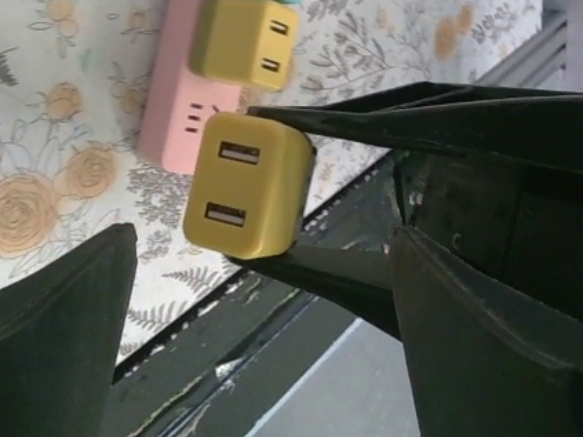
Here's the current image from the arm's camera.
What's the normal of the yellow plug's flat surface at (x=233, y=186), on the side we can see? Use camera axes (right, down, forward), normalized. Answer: x=-0.16, y=0.06, z=-0.98
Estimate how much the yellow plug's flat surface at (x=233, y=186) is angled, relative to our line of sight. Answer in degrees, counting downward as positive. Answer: 1
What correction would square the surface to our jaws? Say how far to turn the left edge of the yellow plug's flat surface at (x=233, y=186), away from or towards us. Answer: turn it towards us by 11 deg
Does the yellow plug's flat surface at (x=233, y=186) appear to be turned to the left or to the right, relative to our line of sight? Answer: left
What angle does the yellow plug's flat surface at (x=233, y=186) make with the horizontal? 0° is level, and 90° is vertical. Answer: 60 deg
